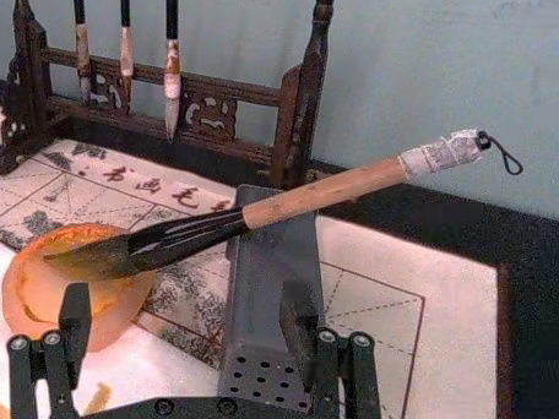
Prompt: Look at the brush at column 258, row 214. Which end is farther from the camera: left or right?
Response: the left end

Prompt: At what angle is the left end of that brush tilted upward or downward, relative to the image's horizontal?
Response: downward by 18 degrees

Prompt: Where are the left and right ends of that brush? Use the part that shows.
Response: column 49, row 279 and column 492, row 139

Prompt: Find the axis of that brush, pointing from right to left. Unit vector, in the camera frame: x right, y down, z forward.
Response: x=-0.92, y=0.31, z=0.23

